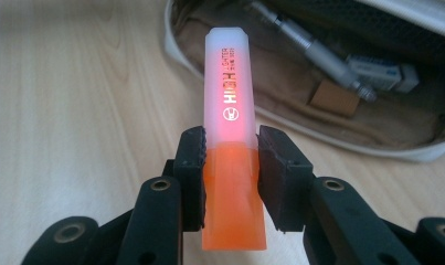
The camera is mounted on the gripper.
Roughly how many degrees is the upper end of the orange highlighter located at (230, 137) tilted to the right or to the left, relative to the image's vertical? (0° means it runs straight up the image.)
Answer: to the left by 2°
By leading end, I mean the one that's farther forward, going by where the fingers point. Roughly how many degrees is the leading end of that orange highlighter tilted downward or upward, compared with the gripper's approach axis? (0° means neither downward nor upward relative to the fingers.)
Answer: upward by 46°
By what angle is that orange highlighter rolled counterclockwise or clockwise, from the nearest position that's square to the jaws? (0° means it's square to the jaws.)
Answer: 0°
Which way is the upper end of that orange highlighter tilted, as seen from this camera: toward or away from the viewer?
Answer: away from the viewer
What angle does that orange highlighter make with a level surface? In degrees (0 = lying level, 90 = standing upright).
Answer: 1°
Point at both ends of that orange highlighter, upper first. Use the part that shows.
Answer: (225, 27) and (234, 250)
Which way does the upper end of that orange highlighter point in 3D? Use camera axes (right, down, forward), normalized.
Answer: (-0.02, -0.89, 0.45)
